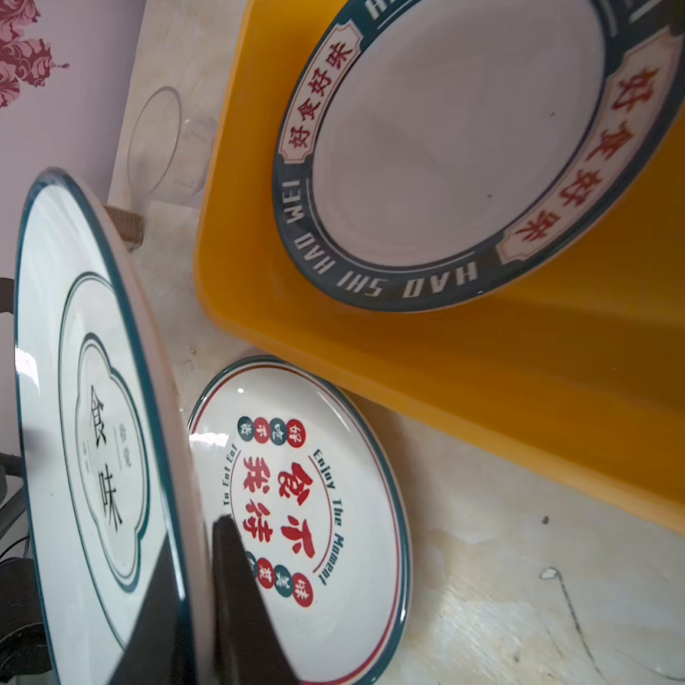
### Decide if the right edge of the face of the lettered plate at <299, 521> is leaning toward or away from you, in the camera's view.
Toward.

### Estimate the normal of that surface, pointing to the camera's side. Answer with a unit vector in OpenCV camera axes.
x=-0.53, y=-0.07, z=-0.84

